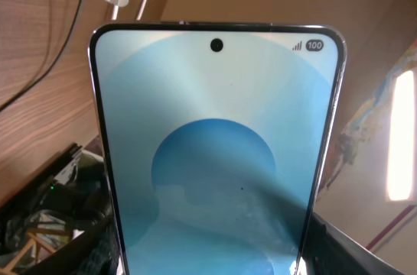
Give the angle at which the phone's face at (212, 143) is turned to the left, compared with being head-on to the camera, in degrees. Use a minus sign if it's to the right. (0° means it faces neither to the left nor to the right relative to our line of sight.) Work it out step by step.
Normal (right, down, forward): (0.00, 0.33, -0.94)
Result: -1
